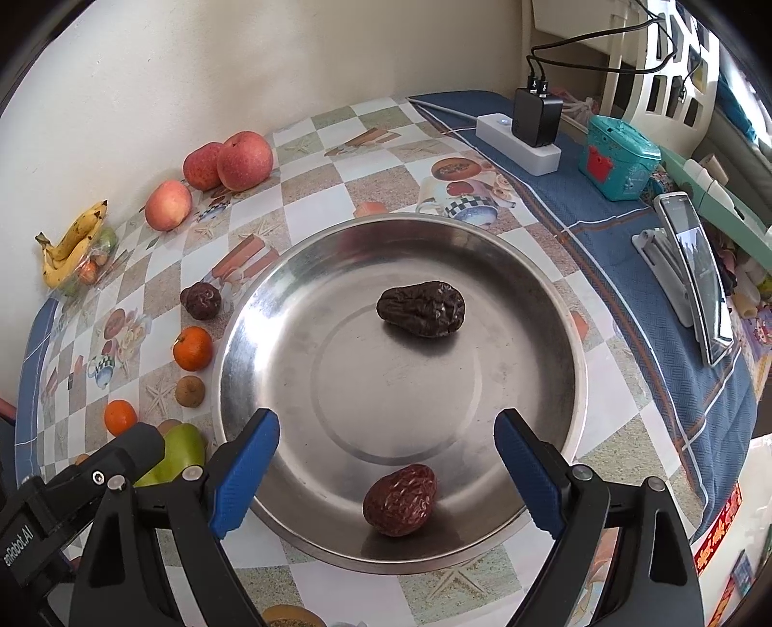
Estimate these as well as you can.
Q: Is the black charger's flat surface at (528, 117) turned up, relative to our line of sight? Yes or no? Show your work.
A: Normal (right, down, forward): [-0.86, 0.50, -0.14]
Result: No.
